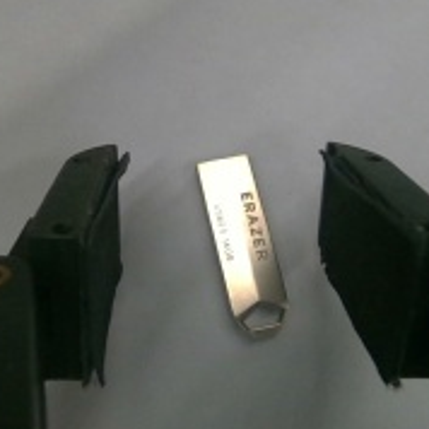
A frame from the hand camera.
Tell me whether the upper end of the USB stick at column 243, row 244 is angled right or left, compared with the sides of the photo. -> Left
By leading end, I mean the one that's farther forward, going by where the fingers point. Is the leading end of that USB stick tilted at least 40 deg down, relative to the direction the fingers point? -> Nope
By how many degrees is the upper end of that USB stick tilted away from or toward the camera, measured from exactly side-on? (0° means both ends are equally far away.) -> Away by 10 deg
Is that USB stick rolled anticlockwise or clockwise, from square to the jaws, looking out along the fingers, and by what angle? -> Anticlockwise by 15 deg
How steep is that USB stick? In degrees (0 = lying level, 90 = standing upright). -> 2 deg
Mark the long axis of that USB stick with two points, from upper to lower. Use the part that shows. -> column 220, row 157 and column 267, row 336
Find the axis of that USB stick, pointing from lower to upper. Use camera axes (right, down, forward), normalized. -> [-0.23, -0.94, 0.23]
